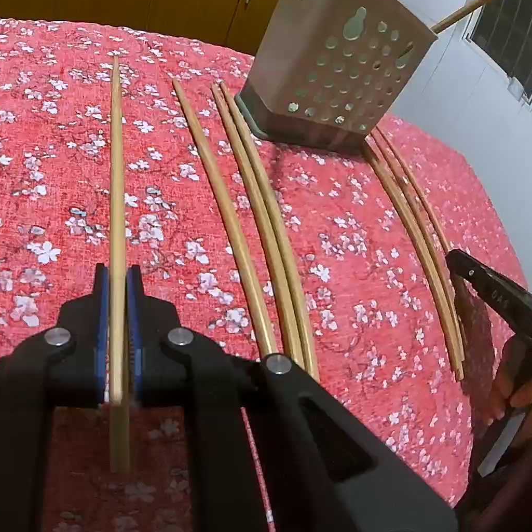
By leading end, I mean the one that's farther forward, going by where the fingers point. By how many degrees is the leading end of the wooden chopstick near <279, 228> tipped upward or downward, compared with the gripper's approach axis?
Upward by 36°
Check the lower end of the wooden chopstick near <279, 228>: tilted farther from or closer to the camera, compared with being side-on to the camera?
Closer to the camera
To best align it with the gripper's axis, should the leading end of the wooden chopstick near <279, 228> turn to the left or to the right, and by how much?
Turn it to the left by 1°
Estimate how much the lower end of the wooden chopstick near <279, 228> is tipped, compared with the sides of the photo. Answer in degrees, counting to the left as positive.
-17
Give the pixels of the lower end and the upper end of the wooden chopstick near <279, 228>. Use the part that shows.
<313, 382> and <221, 81>
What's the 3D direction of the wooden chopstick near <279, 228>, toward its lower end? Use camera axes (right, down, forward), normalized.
x=0.23, y=0.89, z=-0.40
